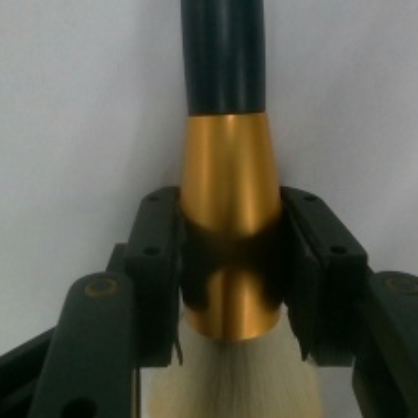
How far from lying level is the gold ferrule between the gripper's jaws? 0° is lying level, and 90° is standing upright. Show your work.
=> Ends: upper (233, 113); lower (228, 340)
Axis, lower to upper (right, down, forward): [0.02, -0.99, -0.13]
Up: [0.11, 0.33, -0.94]
Result: 12 degrees
